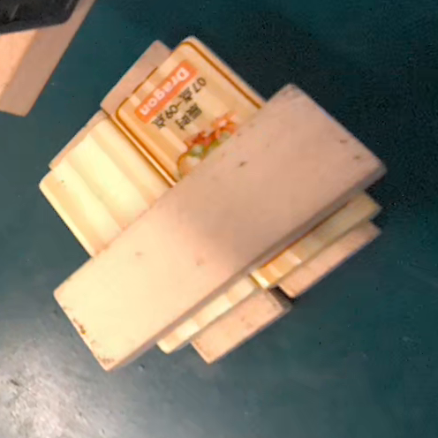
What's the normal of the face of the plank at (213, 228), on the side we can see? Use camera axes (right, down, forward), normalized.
x=-0.19, y=-0.03, z=-0.98

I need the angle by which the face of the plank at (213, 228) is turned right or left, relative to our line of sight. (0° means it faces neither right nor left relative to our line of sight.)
11° left

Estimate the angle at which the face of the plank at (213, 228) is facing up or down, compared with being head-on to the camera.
1° up

